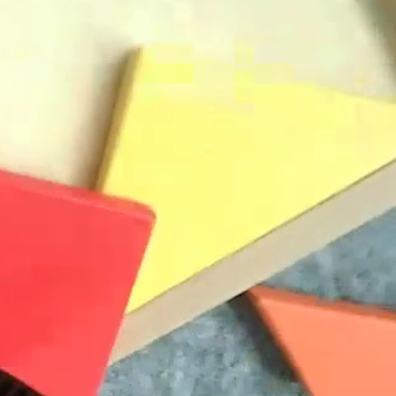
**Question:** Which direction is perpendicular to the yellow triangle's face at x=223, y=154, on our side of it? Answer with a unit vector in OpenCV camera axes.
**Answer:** (0.32, 0.24, -0.92)

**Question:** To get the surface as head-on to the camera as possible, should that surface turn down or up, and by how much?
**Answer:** turn it 11 degrees up

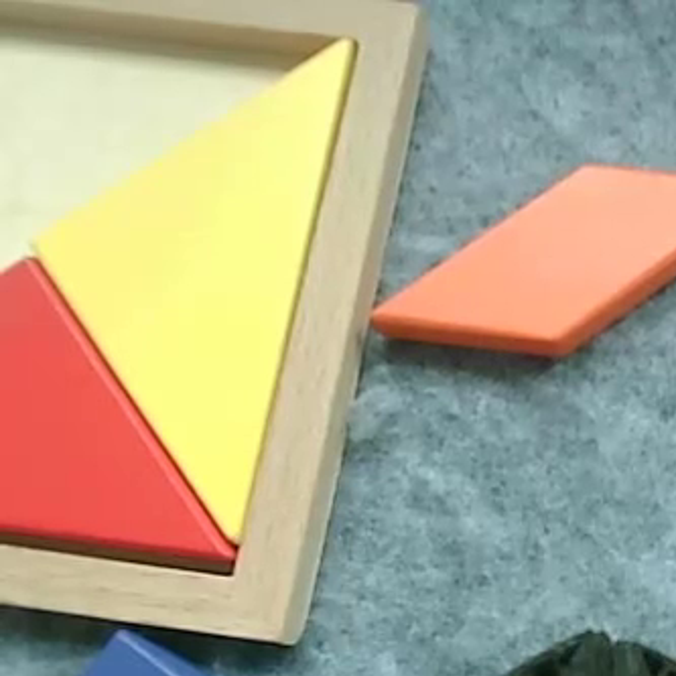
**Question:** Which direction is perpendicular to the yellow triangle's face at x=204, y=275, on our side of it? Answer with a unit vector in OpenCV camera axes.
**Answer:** (-0.30, -0.36, -0.89)

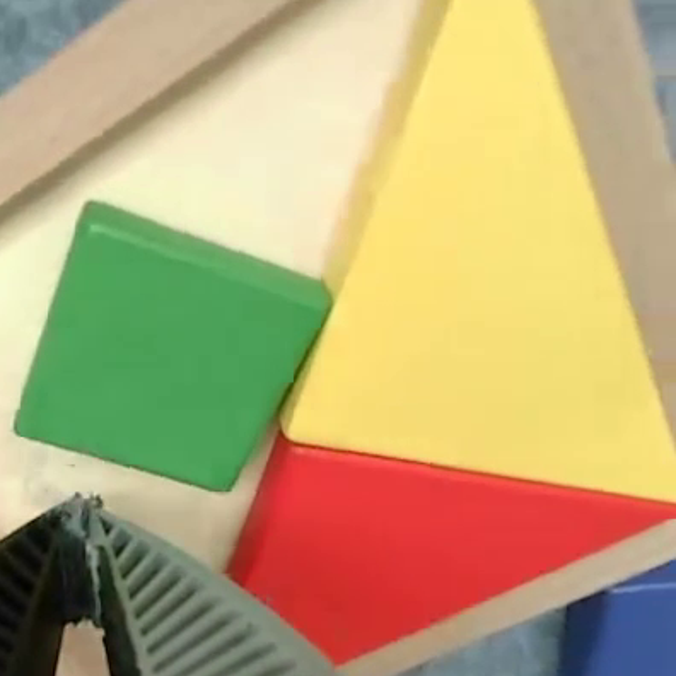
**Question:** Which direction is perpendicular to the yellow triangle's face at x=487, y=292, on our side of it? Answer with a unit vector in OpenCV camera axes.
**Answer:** (0.26, 0.45, -0.86)

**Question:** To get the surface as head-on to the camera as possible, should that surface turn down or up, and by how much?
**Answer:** turn it 26 degrees up

